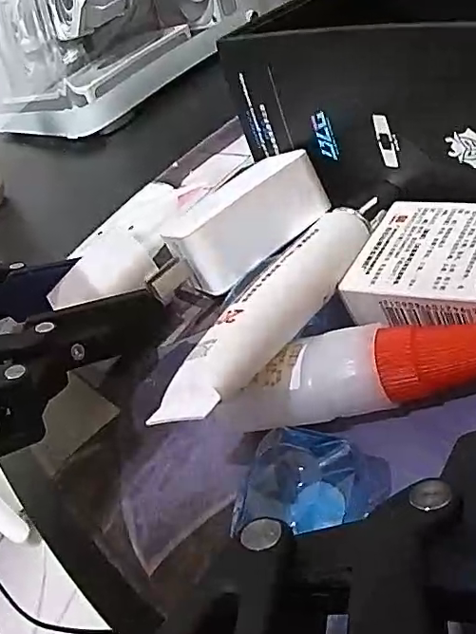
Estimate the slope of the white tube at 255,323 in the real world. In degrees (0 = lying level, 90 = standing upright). 12°
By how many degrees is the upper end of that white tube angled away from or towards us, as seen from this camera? 39° away
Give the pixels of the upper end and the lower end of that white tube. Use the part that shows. 360,216 and 160,435
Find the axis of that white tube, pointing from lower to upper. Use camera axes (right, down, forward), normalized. (0.59, -0.56, 0.58)
